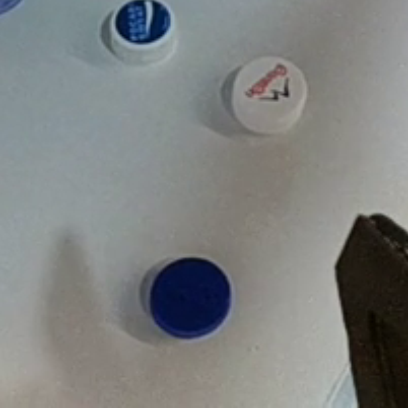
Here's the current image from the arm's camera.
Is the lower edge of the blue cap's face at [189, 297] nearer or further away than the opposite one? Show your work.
Normal (right, down, forward): (0.07, -0.36, -0.93)
Result: Nearer.
